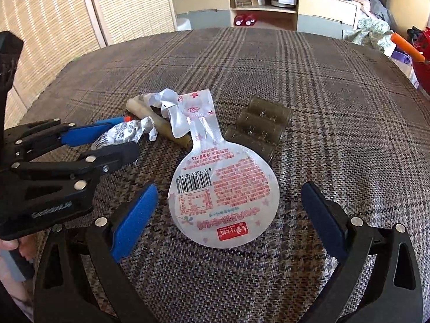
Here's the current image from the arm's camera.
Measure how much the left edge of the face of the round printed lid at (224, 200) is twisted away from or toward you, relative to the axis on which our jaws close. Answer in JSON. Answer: {"direction": "away", "degrees": 5}
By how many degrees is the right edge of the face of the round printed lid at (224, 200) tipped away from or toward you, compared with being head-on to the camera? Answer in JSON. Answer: {"direction": "toward", "degrees": 6}
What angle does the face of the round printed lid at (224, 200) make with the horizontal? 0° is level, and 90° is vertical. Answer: 3°
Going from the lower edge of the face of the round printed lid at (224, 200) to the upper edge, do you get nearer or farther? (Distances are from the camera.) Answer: Farther
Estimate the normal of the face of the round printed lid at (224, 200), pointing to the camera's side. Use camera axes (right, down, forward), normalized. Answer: [-0.14, -0.49, -0.86]
